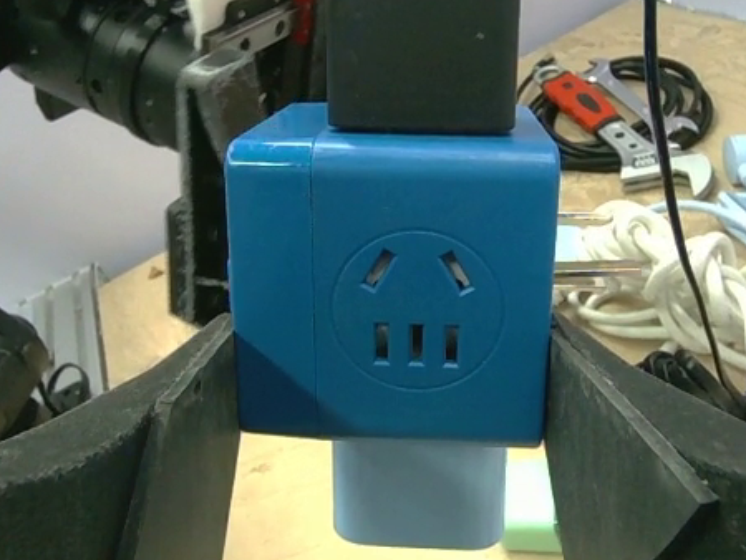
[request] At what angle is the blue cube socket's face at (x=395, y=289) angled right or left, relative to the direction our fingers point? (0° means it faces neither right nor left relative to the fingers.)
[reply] left by 1 degree
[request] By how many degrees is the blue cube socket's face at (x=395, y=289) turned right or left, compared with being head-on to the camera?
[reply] left by 1 degree
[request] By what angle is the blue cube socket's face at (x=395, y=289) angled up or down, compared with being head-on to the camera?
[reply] down by 19 degrees
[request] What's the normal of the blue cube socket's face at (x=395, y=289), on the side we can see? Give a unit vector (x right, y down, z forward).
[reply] x=-0.05, y=0.31, z=-0.95
